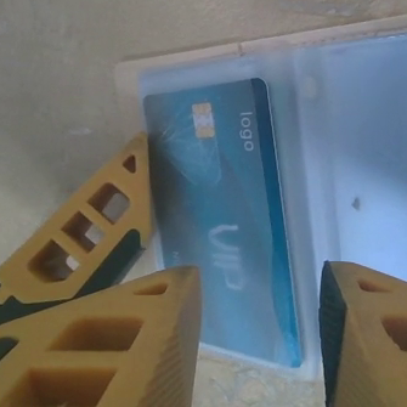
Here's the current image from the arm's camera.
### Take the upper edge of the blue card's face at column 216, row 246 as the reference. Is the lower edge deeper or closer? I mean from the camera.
deeper

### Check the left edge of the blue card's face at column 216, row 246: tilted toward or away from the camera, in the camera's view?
away

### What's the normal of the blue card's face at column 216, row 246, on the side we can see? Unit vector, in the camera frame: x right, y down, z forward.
x=-0.64, y=0.34, z=-0.69

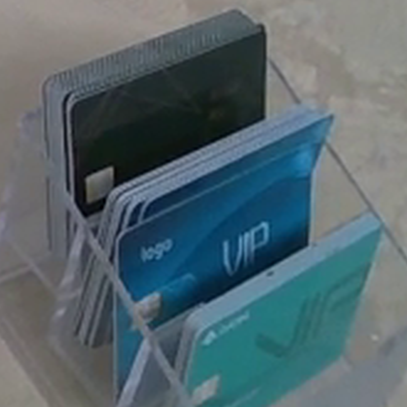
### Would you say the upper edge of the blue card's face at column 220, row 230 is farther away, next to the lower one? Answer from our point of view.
no

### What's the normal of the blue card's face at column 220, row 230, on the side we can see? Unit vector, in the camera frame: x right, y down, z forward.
x=0.79, y=0.26, z=-0.56

